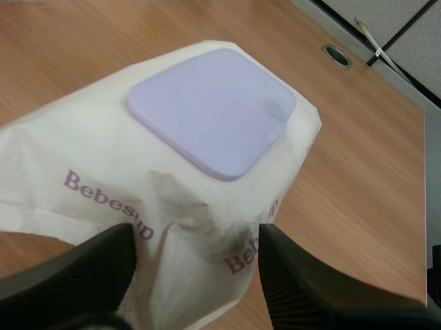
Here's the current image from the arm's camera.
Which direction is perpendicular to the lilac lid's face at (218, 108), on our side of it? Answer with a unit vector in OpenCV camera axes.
(0.41, -0.53, -0.75)

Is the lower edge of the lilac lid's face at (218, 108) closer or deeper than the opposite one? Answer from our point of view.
closer

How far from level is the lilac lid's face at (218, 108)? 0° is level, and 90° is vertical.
2°

